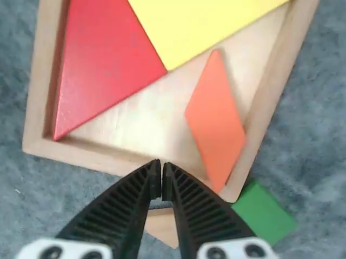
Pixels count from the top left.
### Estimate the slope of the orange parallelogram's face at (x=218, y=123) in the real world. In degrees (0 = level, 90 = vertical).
6 degrees.

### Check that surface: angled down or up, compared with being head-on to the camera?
Down.

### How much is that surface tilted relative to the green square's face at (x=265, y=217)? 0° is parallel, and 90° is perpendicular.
4 degrees.

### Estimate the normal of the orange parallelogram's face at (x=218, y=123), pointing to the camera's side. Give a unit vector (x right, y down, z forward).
(-0.10, 0.21, -0.97)

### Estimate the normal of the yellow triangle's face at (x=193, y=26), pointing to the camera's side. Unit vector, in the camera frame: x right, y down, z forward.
(-0.01, 0.27, -0.96)

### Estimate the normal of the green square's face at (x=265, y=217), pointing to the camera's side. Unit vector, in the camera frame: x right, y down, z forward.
(-0.04, 0.23, -0.97)

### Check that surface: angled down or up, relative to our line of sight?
Down.

